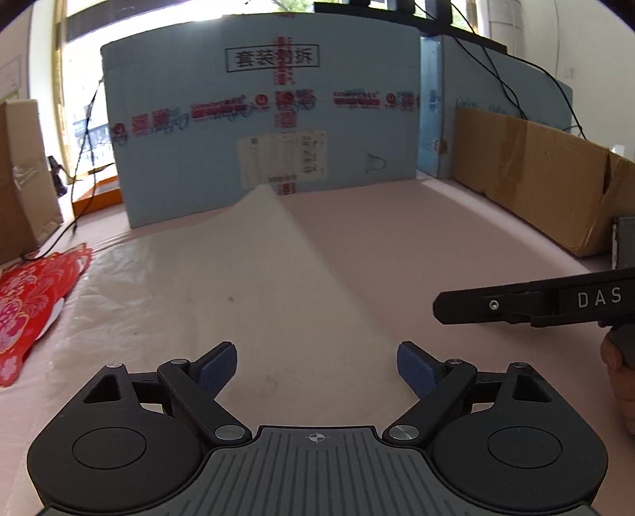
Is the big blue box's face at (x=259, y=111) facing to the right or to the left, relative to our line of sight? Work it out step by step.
Normal (right, down, forward): (0.33, 0.45, -0.83)
Result: to the right
